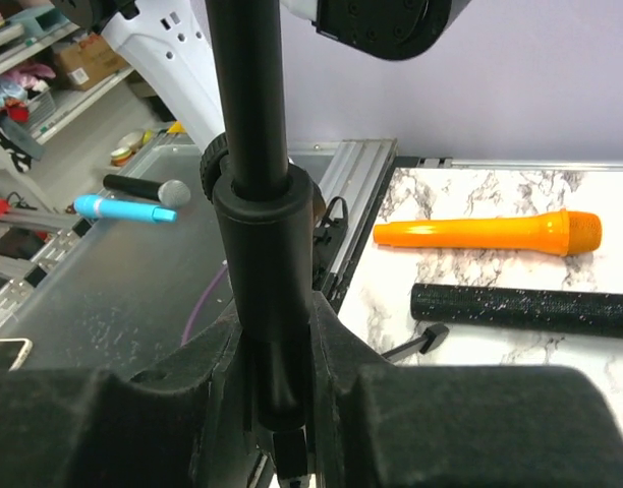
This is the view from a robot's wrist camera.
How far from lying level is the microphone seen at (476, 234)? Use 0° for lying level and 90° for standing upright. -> 5 degrees
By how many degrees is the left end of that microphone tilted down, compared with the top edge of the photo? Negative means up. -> 1
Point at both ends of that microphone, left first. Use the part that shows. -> (374, 235) and (601, 233)
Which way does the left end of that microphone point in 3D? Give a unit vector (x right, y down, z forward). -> [-0.89, 0.00, 0.46]
